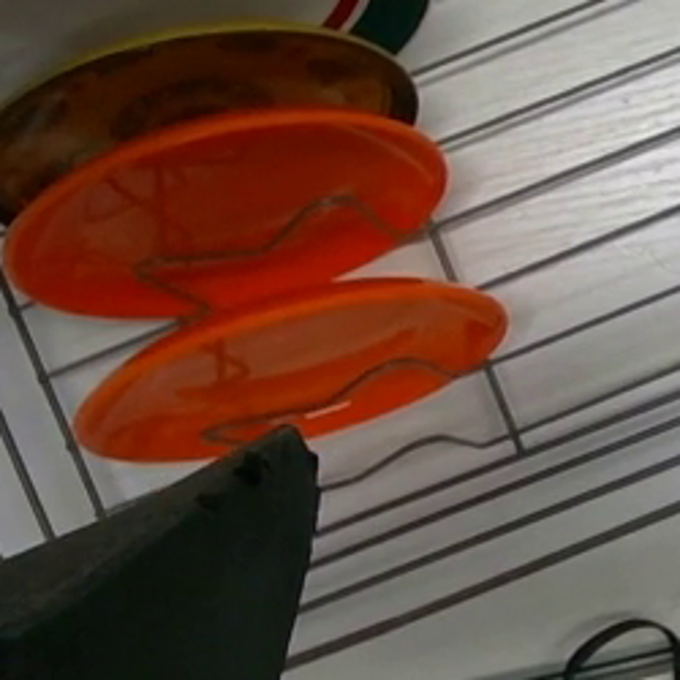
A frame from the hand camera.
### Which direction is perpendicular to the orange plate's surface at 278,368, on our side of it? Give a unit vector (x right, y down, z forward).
x=0.26, y=0.89, z=-0.37

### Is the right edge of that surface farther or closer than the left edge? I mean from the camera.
Farther.

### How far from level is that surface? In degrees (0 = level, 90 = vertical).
67 degrees.

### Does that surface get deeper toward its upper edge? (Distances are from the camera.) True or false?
False.

